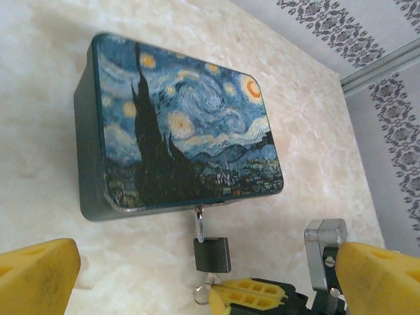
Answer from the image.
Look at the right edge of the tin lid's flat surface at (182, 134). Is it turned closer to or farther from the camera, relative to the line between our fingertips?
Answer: farther
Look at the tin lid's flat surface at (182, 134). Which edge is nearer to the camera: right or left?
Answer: left
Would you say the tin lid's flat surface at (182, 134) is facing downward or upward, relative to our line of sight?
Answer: up
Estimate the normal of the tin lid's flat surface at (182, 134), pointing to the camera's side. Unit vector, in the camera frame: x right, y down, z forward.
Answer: [0.61, -0.30, -0.73]
